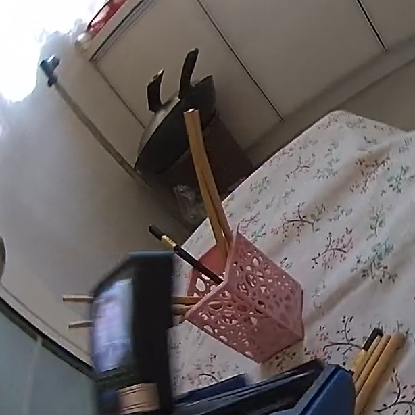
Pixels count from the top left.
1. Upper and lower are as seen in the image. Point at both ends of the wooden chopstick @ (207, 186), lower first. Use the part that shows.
(231, 261) and (189, 109)
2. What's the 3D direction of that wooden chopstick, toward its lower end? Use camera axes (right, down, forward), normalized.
x=0.33, y=0.88, z=0.36
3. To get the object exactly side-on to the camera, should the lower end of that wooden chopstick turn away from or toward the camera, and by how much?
Turn it toward the camera by 19°.
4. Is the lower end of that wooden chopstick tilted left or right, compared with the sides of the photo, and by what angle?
Right by 16°.
